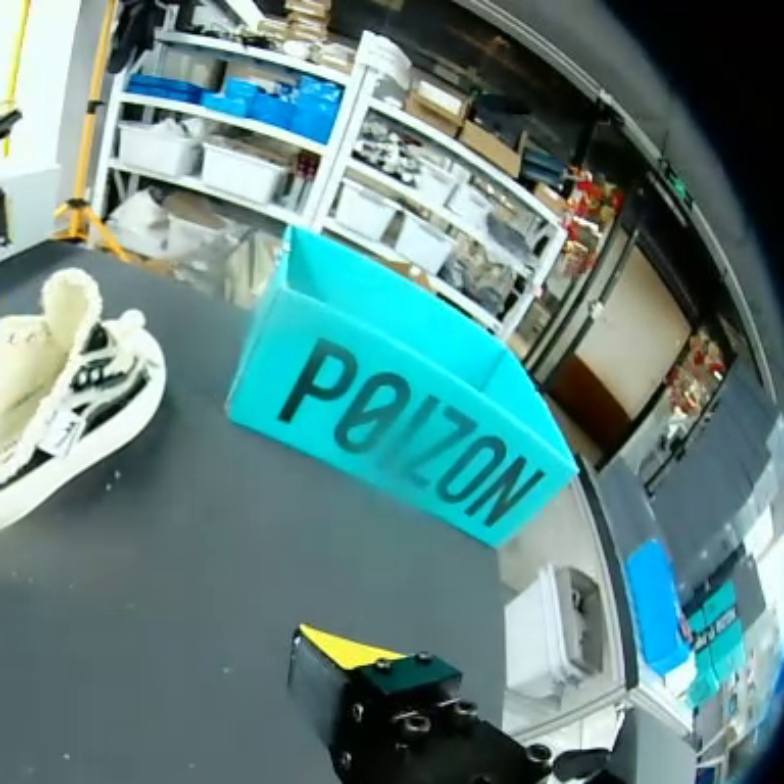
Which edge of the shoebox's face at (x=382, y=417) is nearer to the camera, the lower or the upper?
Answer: upper
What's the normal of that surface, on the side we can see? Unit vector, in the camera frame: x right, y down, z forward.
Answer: [0.10, 0.52, -0.85]
